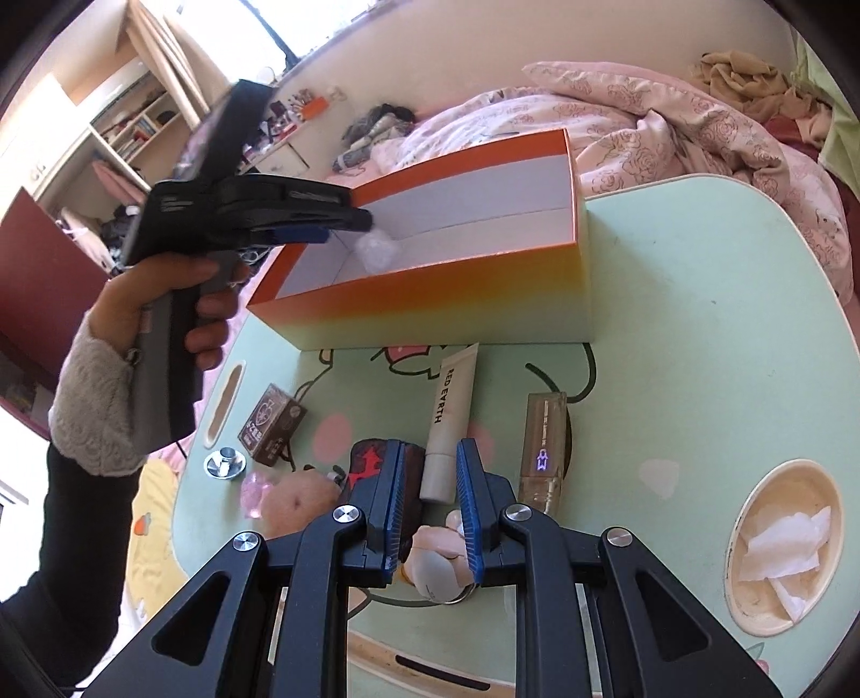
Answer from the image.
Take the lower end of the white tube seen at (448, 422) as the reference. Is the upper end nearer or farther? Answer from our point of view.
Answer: farther
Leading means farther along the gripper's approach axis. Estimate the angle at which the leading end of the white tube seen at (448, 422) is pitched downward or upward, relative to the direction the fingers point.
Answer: 43° upward
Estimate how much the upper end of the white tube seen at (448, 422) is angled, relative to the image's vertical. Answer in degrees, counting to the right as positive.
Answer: 11
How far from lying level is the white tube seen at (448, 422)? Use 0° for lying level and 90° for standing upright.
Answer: 5°
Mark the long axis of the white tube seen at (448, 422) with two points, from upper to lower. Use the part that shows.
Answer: (463, 341) and (431, 502)
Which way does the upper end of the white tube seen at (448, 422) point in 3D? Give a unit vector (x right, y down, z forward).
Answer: [0.20, -0.80, 0.57]
